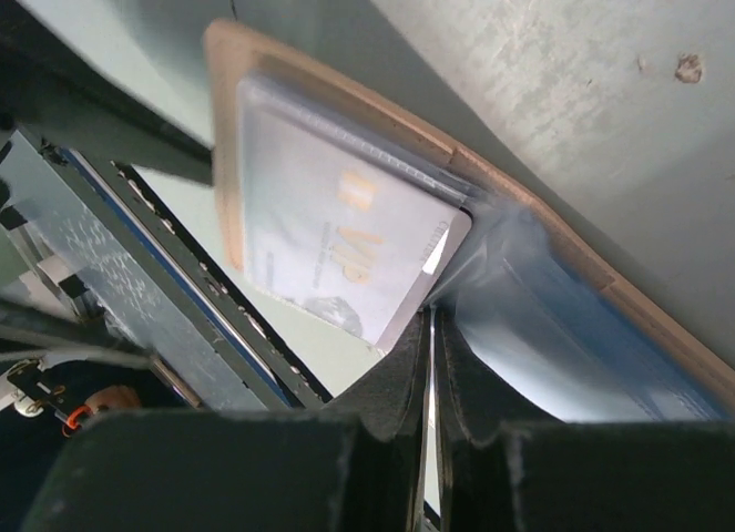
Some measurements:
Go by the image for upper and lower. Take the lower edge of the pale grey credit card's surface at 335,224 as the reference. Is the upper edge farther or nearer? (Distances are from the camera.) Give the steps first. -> Normal (right, down, forward): (-0.48, 0.69, -0.55)
Result: nearer
